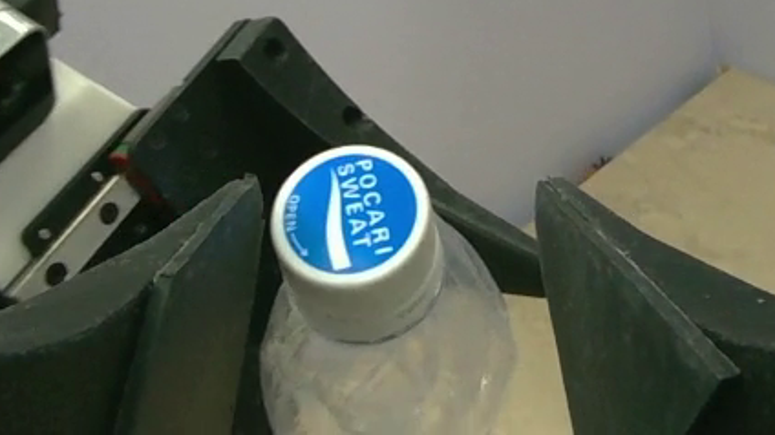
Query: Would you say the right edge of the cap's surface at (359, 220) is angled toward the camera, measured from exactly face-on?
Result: Yes.
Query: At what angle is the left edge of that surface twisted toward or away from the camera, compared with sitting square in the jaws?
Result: Away from the camera by 8°.
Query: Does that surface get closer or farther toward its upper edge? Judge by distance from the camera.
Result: Farther.
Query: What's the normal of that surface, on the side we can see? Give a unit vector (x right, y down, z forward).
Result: (-0.16, -0.49, -0.86)
